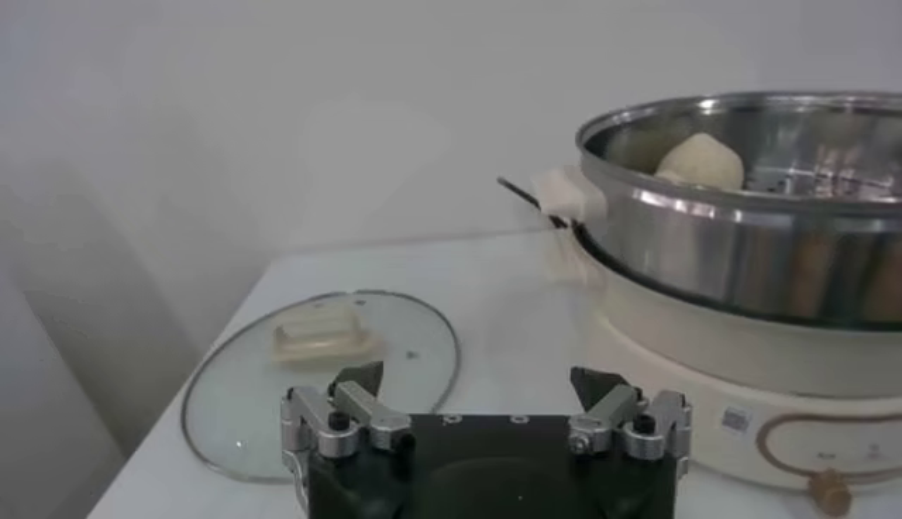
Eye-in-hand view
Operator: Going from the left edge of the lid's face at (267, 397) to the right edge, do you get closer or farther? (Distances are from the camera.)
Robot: Closer
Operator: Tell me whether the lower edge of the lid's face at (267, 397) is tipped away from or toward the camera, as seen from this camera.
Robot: Toward the camera
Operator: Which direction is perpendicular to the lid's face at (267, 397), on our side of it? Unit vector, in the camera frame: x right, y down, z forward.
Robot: (-0.10, -0.87, -0.49)
